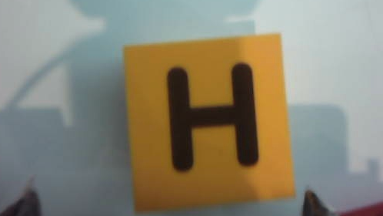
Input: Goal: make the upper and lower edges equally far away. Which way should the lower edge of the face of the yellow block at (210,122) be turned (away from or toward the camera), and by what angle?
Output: turn it toward the camera by 7 deg
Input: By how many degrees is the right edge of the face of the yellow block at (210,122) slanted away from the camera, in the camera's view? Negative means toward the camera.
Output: 3
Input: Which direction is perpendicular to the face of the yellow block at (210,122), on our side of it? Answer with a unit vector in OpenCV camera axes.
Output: x=-0.01, y=0.08, z=-1.00
